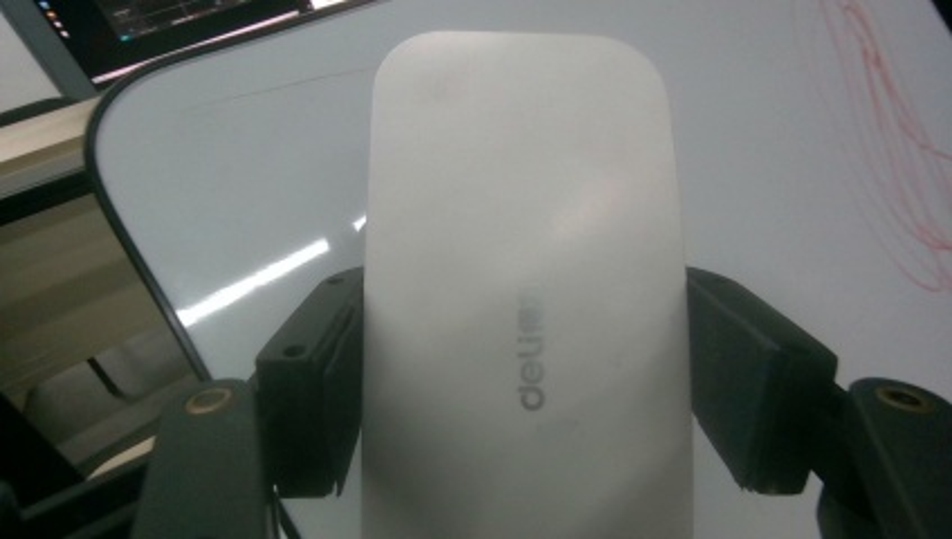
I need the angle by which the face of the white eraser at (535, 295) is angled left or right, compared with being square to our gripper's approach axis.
2° right.
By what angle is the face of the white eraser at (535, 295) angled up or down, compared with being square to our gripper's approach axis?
30° up.
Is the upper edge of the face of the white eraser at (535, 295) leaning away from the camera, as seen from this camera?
Yes.
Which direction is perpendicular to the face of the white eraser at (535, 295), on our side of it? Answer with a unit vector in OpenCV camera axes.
[0.03, -0.22, -0.97]
